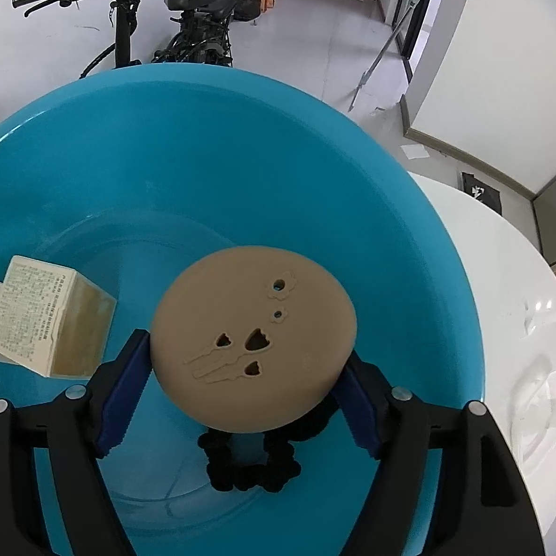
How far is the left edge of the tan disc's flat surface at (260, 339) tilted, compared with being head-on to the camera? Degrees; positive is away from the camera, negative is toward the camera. 8
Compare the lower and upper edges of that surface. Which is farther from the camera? Upper
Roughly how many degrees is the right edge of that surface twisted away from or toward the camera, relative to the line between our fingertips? 13° toward
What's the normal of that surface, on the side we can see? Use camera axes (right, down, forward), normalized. (-0.08, -0.46, -0.89)
